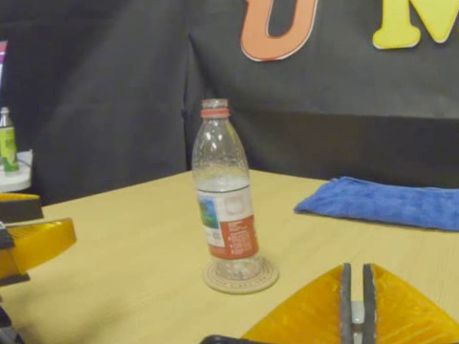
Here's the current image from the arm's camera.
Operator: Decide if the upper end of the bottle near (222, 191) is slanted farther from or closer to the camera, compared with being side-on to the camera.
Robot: closer to the camera
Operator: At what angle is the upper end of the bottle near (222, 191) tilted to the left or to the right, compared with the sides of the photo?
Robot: to the left by 9°
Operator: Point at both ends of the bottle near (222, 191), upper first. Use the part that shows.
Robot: (214, 99) and (242, 281)
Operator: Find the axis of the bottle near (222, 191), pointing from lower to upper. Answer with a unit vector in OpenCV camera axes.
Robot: x=-0.10, y=-0.98, z=-0.15
